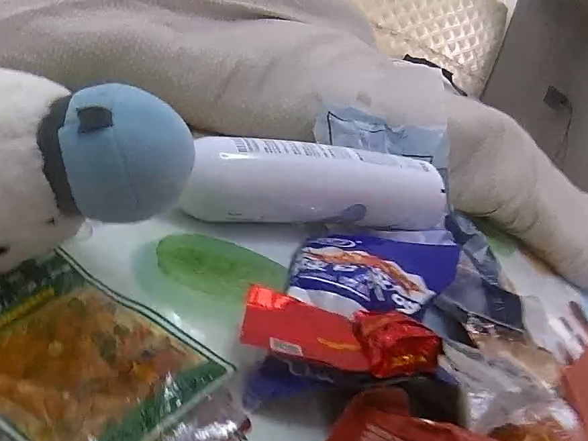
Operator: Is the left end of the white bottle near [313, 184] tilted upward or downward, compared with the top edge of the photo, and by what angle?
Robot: 5° up
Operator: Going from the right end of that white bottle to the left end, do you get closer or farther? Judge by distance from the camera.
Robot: Closer
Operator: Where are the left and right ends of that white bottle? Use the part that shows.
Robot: [177, 179] and [446, 202]
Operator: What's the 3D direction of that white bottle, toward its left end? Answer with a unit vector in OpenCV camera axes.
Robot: (-0.90, -0.01, -0.43)
